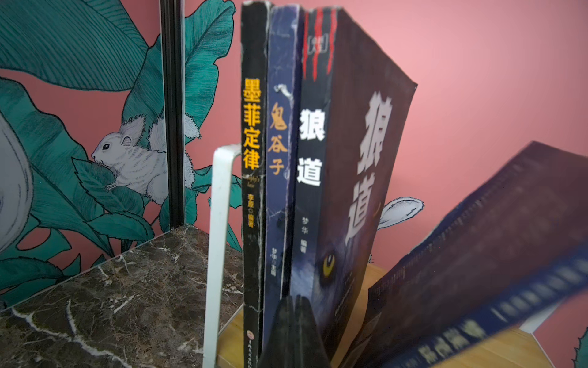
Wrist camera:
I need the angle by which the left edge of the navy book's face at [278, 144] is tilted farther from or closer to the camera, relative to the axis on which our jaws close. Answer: farther by 26°
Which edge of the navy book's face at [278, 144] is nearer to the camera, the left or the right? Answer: right
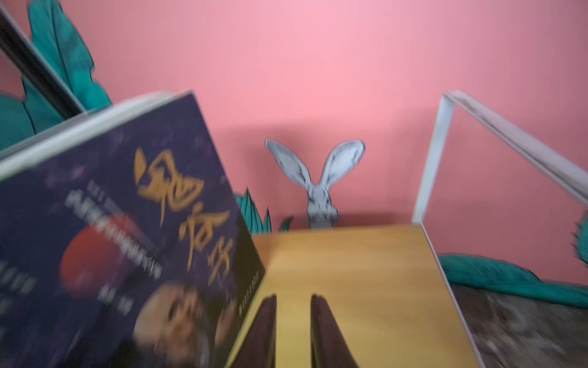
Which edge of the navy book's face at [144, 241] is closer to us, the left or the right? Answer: left
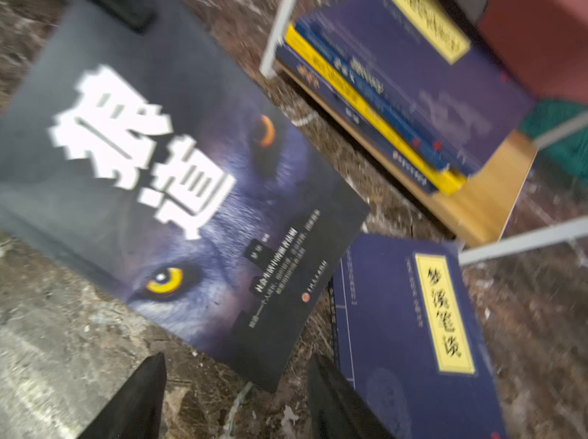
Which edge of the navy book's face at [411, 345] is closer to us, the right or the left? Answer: left
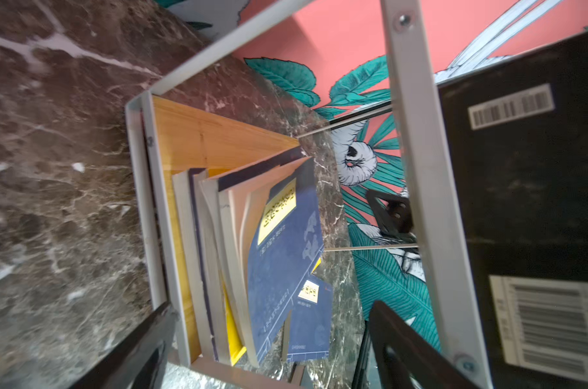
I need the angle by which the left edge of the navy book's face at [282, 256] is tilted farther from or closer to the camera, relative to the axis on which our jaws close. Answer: closer by 59°
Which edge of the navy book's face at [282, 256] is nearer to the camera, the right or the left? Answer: left
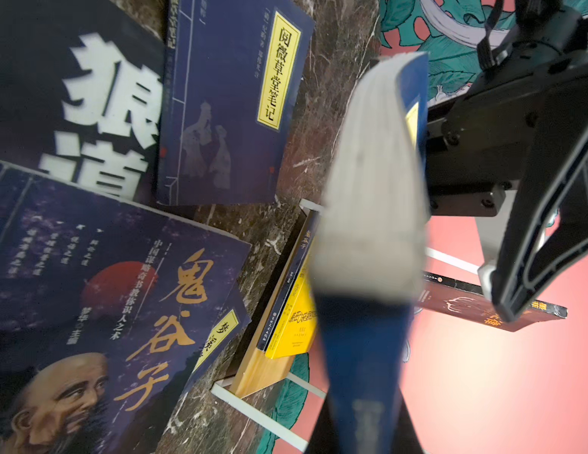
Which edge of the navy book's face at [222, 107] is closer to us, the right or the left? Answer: left
